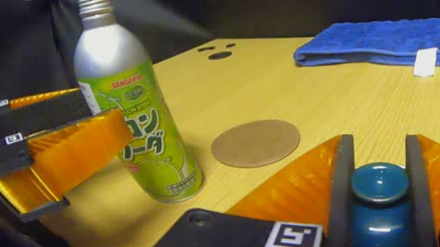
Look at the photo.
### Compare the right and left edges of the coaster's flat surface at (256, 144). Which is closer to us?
the right edge

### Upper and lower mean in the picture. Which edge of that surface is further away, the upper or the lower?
the upper edge

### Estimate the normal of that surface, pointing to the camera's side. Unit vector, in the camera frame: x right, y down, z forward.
(-0.29, -0.84, -0.46)

